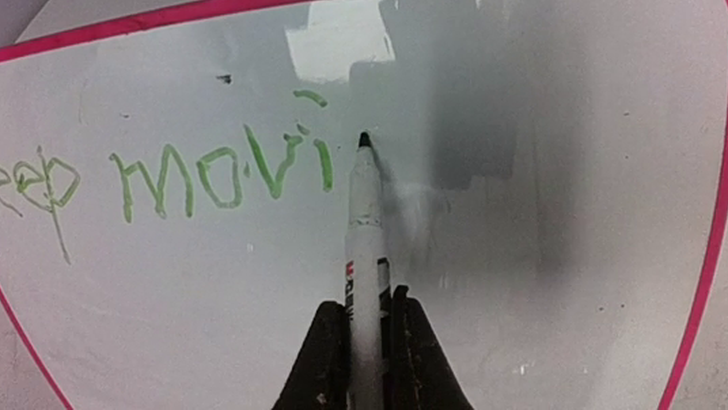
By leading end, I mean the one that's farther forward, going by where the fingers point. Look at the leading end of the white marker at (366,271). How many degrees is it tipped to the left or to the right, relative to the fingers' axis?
1° to the left.
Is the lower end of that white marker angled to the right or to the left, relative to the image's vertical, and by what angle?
1° to the right.
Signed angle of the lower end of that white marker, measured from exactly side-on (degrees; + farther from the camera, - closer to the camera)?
-52
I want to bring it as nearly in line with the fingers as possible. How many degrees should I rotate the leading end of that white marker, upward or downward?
Turn it 6° upward.
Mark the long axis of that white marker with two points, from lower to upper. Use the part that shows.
(370,409) and (363,133)
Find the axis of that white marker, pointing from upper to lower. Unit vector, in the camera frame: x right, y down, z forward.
[0.01, 0.58, -0.81]
